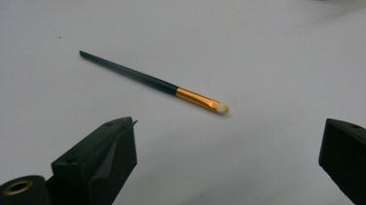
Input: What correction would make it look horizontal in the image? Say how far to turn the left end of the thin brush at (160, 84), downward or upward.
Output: Turn it downward by 22°.
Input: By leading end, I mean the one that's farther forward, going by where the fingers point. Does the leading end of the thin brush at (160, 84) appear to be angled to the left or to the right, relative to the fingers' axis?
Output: To the left.
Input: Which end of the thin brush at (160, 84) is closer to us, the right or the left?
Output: The right end.
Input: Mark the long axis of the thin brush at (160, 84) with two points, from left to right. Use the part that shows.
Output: (79, 52) and (228, 111)
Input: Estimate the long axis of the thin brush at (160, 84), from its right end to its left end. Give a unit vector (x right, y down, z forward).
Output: x=-0.85, y=-0.35, z=0.40
